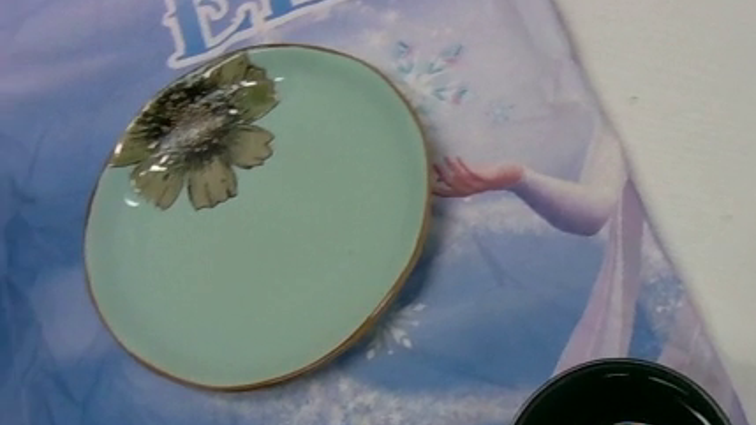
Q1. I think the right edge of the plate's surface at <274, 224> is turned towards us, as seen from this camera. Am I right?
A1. Yes

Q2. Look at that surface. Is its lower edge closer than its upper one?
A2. Yes

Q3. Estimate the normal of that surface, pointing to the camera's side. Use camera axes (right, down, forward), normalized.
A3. x=-0.36, y=-0.41, z=-0.84

